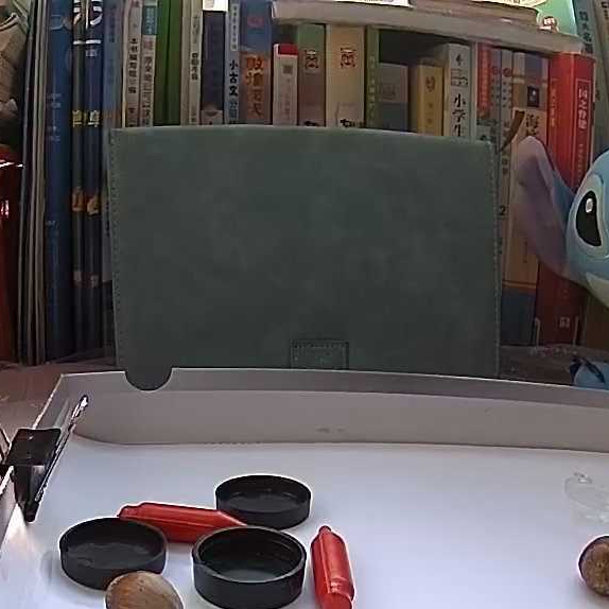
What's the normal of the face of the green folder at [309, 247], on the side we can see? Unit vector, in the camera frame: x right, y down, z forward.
x=0.19, y=-0.05, z=-0.98

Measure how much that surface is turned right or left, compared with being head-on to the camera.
right by 12°

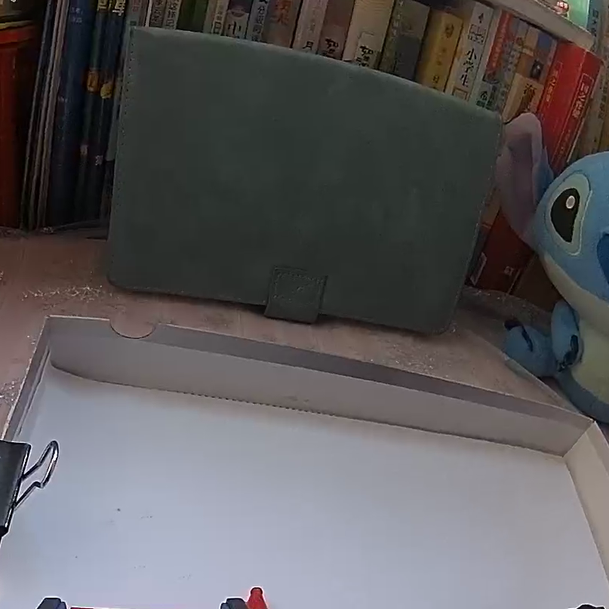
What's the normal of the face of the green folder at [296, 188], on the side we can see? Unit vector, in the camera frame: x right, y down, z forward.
x=0.24, y=0.35, z=-0.91

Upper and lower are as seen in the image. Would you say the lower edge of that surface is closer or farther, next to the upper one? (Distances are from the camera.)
farther

